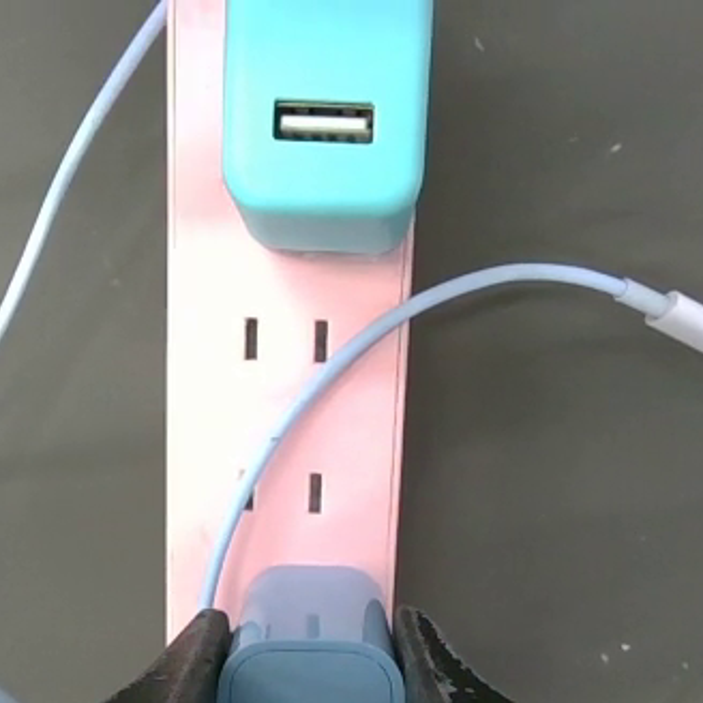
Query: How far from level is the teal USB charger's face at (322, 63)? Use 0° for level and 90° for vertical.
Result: 2°
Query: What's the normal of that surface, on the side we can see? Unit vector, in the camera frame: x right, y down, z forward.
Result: [0.01, 0.04, -1.00]
